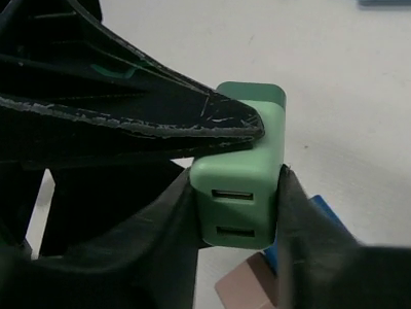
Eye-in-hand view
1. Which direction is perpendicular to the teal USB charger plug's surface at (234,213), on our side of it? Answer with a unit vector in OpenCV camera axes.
(-0.22, 0.65, -0.72)
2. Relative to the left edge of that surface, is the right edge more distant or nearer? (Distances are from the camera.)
nearer
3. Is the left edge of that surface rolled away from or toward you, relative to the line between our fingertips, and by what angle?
away by 7°
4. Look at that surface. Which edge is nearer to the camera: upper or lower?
upper
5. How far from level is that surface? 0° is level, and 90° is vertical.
66°
